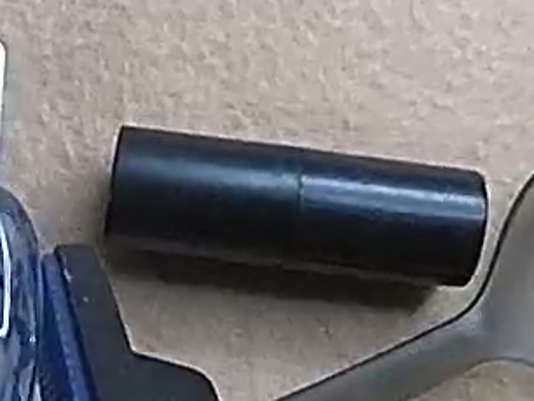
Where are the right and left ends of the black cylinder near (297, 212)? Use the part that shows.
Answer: (486, 240) and (107, 181)
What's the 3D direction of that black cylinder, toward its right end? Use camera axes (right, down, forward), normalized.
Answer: [0.98, 0.17, 0.10]
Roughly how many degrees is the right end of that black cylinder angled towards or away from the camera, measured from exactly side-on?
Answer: 8 degrees away
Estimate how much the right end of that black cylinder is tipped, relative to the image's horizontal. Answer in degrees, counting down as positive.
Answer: 9
